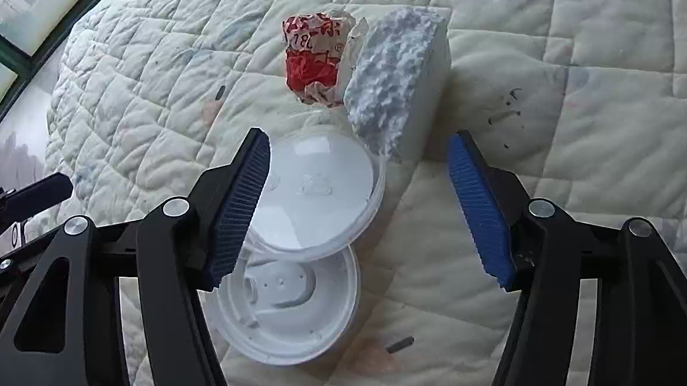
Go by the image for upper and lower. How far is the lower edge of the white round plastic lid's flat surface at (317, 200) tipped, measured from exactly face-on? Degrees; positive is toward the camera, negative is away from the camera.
33

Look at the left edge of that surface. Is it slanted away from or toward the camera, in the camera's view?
Away from the camera

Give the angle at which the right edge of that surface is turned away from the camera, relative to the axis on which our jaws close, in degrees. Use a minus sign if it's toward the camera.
-20

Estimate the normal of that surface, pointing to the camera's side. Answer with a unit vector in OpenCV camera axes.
(-0.36, -0.50, -0.78)

